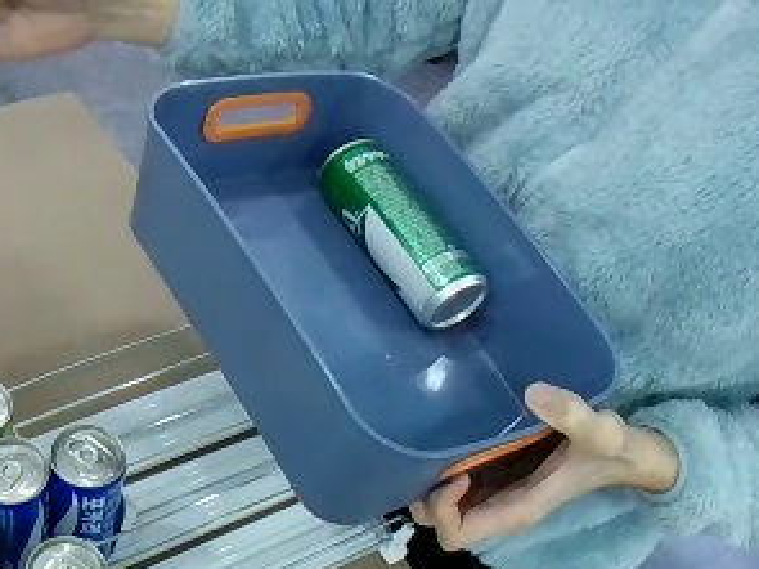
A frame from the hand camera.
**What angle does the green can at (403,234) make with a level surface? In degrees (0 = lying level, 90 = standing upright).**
1°

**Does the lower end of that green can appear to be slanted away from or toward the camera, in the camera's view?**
toward the camera

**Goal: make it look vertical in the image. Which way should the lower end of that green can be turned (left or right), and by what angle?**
turn it left by 39°

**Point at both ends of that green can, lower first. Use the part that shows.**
(469,317) and (335,153)

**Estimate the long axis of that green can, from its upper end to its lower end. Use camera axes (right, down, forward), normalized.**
[0.54, 0.72, -0.44]

